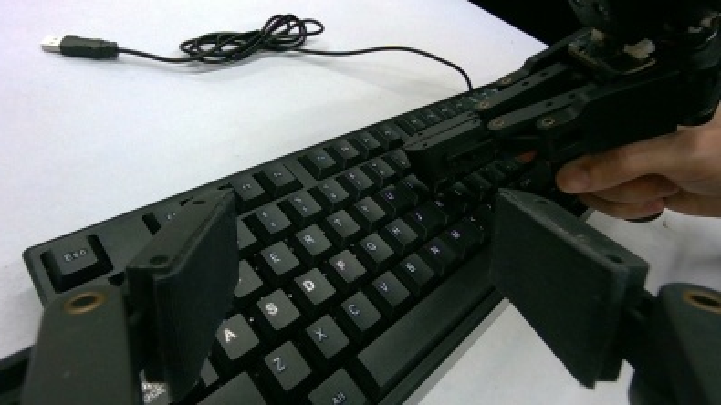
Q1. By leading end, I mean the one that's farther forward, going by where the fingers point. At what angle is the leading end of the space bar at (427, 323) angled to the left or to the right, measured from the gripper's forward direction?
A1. right by 47°

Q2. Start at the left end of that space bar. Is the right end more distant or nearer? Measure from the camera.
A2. more distant

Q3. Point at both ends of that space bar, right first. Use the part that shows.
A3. (492, 263) and (360, 384)

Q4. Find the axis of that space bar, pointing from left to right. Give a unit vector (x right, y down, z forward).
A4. (0.69, -0.35, 0.64)

